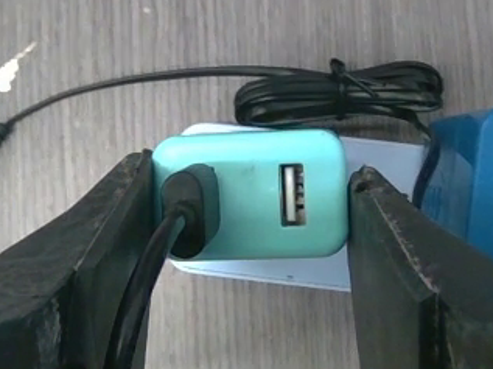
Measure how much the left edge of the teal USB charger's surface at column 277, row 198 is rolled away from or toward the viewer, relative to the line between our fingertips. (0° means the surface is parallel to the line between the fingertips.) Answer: 3° away
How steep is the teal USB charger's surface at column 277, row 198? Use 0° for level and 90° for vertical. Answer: 2°
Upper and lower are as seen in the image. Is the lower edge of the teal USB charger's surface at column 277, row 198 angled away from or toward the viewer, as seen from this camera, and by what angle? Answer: 3° away
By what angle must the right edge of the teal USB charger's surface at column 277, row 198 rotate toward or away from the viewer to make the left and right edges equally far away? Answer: Turn it 2° away from the viewer
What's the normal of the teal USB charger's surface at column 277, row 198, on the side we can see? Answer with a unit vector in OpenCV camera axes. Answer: x=-0.08, y=0.03, z=-1.00
